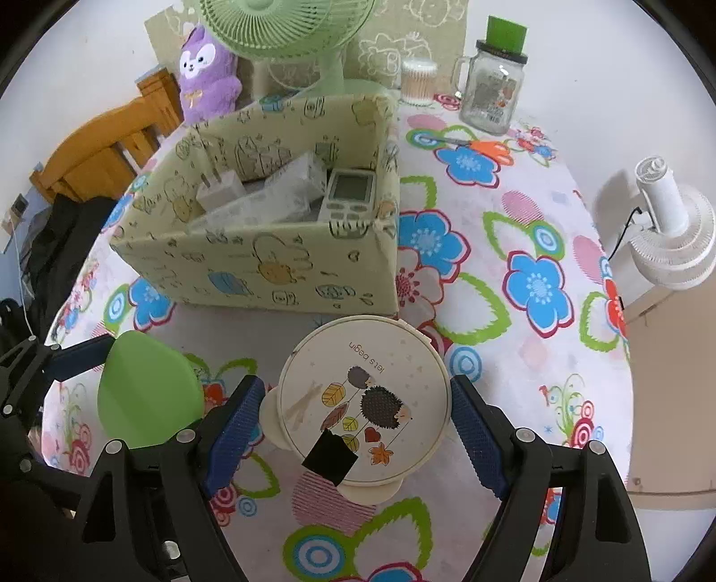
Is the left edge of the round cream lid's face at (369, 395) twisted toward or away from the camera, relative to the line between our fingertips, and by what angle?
away by 1°
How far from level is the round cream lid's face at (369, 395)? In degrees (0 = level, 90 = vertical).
3°
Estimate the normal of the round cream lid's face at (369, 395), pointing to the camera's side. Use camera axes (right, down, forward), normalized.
(-0.01, -0.41, -0.91)
